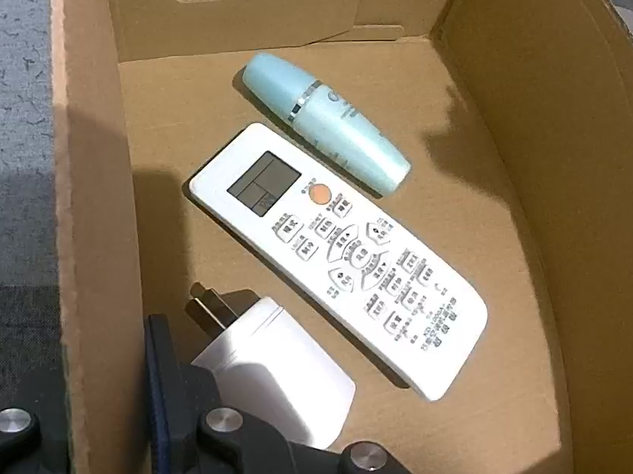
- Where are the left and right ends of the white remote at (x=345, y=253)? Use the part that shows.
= (x=211, y=149) and (x=471, y=363)
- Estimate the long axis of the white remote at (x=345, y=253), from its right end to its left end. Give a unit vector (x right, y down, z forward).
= (-0.78, -0.61, 0.13)
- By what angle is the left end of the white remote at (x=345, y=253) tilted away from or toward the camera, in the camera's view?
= Away from the camera by 4 degrees
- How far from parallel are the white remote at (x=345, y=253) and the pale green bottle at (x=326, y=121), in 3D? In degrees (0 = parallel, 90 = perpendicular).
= 7 degrees
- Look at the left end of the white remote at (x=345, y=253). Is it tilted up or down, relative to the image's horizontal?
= Up
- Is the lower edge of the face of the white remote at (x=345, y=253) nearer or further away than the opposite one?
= Nearer
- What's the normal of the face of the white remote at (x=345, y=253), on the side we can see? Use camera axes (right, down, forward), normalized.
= (0.19, -0.43, -0.88)
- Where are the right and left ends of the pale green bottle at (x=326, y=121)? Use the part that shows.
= (x=398, y=186) and (x=249, y=59)
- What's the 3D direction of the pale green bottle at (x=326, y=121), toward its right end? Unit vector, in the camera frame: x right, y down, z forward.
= (0.72, 0.69, -0.05)
